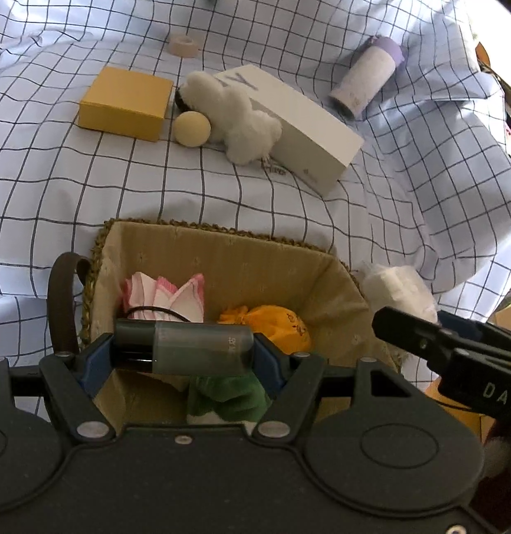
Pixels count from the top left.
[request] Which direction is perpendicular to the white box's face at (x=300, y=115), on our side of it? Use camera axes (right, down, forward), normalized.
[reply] (0.38, -0.44, -0.81)
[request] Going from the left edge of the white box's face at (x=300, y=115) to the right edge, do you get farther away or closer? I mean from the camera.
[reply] farther away
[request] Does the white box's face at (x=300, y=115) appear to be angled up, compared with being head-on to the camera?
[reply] yep
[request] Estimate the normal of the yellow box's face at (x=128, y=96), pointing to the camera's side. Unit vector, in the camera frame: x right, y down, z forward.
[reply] (0.47, -0.41, -0.78)
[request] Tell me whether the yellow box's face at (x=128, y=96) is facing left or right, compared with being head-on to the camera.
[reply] right
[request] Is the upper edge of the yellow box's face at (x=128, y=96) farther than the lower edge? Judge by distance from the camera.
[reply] yep
